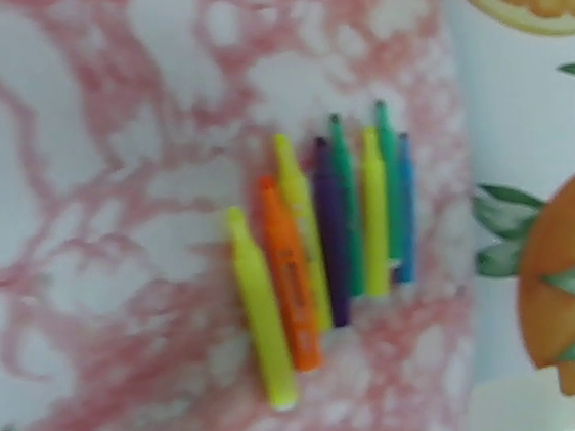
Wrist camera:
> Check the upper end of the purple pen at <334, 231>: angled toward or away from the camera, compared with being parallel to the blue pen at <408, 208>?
toward
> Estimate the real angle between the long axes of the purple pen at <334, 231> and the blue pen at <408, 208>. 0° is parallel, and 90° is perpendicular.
14 degrees
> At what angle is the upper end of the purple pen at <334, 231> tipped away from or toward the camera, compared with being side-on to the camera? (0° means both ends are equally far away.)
5 degrees toward
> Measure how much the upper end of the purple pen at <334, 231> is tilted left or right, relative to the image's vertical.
7 degrees left
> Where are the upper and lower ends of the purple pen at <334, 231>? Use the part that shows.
<319, 137> and <342, 326>
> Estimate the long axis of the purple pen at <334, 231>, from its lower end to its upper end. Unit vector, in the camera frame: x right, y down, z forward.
x=-0.16, y=-0.99, z=-0.05
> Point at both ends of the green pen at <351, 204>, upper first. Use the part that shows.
<336, 113> and <360, 295>
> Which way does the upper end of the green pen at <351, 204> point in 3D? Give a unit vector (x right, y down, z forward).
x=-0.17, y=-0.98, z=-0.09
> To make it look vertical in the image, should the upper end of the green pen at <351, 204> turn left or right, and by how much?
turn it 8 degrees right
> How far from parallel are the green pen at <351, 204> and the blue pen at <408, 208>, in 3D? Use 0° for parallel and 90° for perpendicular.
17 degrees
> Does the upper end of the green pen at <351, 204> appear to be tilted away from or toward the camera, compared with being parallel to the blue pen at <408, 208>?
toward
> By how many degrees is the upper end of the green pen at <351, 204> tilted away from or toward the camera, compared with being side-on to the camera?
6 degrees toward
